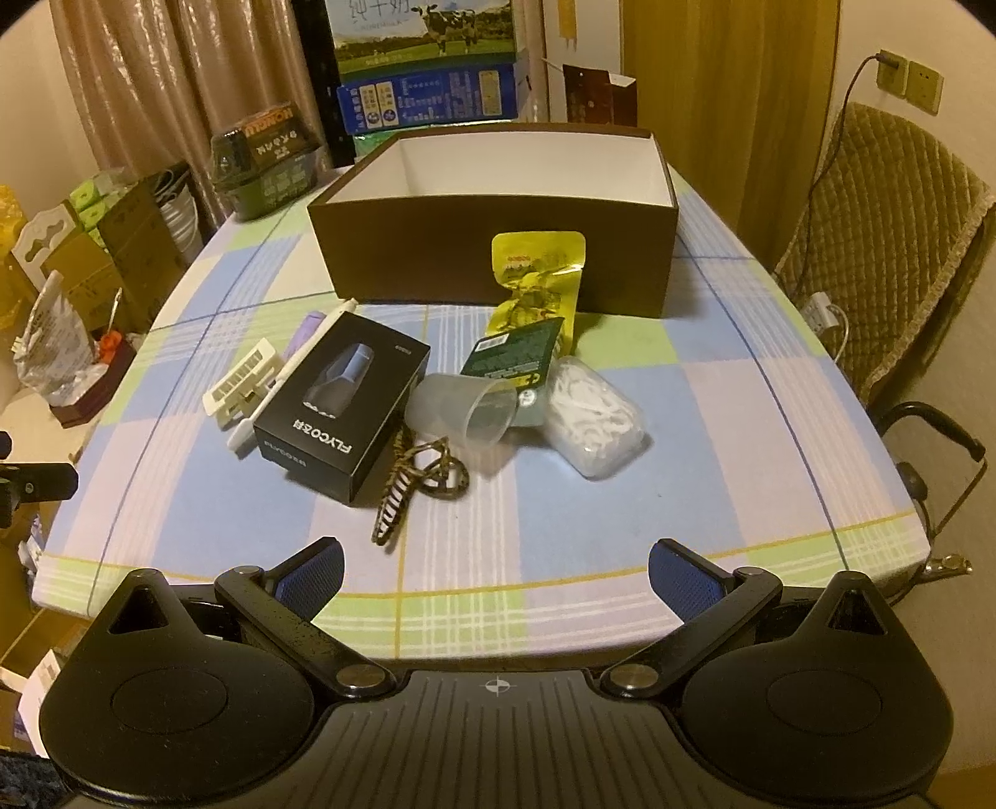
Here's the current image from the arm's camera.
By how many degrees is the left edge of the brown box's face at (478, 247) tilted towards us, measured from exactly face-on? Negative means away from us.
-16
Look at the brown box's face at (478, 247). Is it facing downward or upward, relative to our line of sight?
Down.
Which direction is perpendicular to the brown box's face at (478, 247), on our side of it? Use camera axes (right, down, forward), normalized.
(-0.20, 0.75, -0.63)
